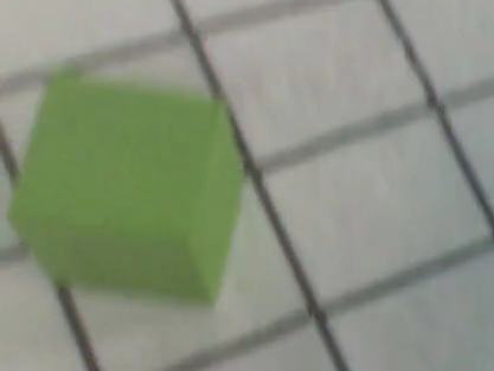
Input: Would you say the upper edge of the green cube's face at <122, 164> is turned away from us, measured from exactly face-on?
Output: yes
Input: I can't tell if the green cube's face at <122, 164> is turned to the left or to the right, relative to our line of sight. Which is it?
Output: left
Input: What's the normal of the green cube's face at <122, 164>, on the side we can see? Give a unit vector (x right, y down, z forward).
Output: x=-0.10, y=-0.40, z=-0.91
